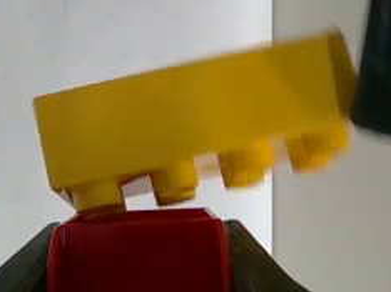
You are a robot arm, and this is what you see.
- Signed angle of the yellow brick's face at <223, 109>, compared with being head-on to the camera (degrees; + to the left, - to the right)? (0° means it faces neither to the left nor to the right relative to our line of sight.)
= -6
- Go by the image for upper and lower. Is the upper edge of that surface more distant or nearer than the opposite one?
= more distant
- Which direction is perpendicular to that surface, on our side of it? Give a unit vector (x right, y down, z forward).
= (0.06, -0.09, -0.99)
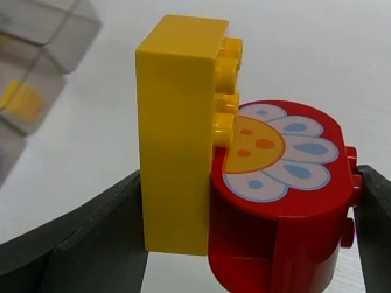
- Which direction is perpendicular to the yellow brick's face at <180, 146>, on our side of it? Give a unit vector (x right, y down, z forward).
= (-0.16, 0.46, -0.88)
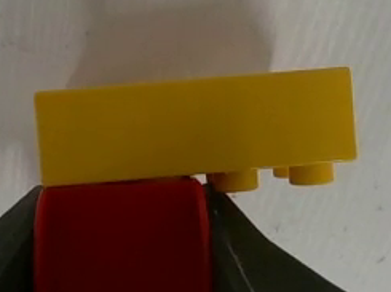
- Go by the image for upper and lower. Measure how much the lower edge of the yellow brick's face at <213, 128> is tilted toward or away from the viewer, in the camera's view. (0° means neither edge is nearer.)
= away by 6 deg
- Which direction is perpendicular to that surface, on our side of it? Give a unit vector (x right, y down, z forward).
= (0.17, 0.13, -0.98)
